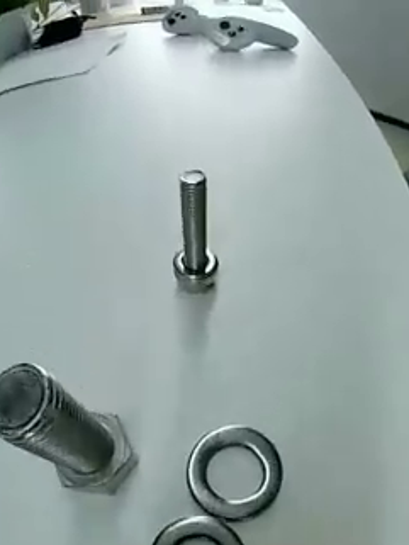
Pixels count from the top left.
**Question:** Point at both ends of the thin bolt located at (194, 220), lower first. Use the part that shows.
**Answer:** (195, 270) and (193, 170)

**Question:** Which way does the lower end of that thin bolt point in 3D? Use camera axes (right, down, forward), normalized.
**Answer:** [-0.01, 0.62, 0.78]

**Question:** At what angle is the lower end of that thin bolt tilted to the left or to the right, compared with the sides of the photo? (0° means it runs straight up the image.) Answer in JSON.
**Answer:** {"direction": "right", "degrees": 1}

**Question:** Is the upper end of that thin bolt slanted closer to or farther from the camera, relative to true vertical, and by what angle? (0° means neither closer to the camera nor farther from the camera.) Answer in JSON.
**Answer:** {"direction": "closer", "degrees": 1}

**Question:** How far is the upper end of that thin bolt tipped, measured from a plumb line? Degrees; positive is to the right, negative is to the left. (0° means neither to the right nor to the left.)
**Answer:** 1

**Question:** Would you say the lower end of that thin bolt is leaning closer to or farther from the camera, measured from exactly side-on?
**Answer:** Farther.

